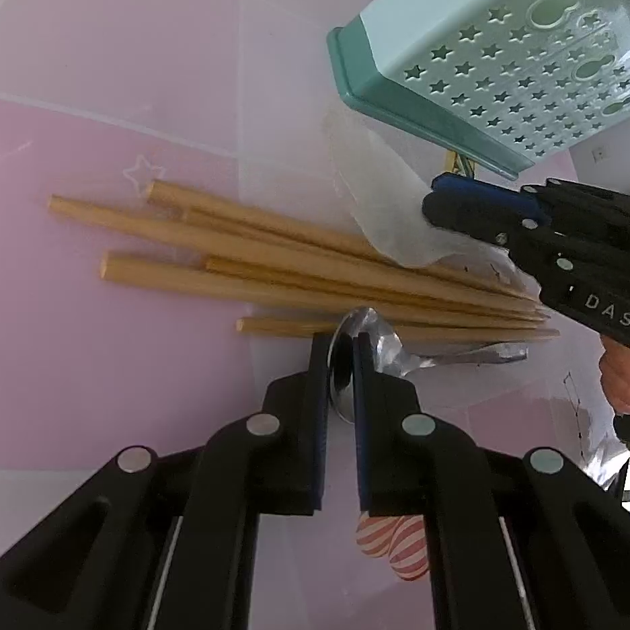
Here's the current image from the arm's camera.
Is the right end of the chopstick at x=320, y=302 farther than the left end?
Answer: Yes
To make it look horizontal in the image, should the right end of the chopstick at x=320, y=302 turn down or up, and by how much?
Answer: Turn it 8 degrees up
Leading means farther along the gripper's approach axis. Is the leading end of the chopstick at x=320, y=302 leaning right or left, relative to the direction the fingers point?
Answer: Right
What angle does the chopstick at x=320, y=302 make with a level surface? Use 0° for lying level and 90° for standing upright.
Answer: 1 degree
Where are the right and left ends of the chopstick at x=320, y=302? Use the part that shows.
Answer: x=540, y=327 and x=101, y=264
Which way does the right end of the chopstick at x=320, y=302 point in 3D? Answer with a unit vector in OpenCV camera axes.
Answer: [0.81, 0.10, 0.58]
